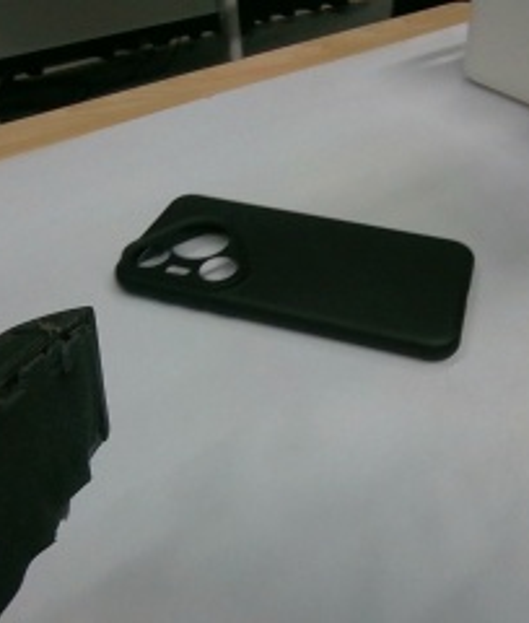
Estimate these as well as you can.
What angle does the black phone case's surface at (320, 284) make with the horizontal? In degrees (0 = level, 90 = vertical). 1°
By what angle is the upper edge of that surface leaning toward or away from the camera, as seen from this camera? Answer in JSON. {"direction": "away", "degrees": 48}
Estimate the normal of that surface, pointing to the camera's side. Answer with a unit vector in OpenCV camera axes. x=-0.05, y=-0.71, z=-0.70
